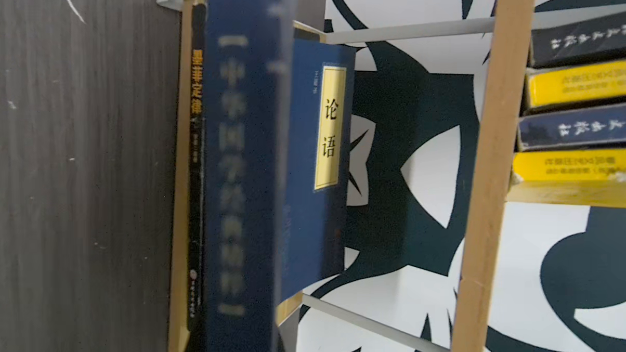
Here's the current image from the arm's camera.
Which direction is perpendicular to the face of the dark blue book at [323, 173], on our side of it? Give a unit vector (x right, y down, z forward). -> [0.83, 0.22, -0.52]
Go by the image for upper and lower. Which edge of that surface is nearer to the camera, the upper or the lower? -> upper
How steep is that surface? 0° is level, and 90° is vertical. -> 7°
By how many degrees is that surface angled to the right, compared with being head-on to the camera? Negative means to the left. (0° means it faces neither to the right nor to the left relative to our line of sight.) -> 60
